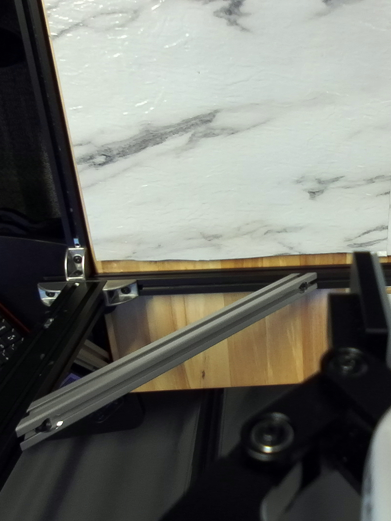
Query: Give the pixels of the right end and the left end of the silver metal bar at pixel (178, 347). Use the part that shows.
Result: (315, 273) and (14, 435)
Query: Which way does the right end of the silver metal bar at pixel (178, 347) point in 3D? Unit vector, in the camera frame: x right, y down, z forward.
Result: x=0.81, y=-0.35, z=0.48
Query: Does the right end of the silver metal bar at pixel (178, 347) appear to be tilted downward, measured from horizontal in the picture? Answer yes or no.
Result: No
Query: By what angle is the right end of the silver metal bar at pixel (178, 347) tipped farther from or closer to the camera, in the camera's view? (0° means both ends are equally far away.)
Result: Farther by 25°
